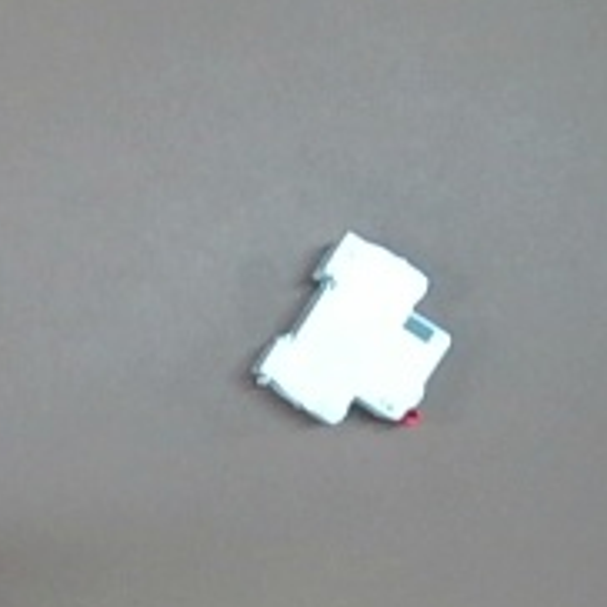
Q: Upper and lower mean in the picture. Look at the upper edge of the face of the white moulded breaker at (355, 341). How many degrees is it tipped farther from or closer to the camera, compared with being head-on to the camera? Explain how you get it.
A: Normal (right, down, forward): [0.15, -0.05, -0.99]
Result: farther from the camera by 1°
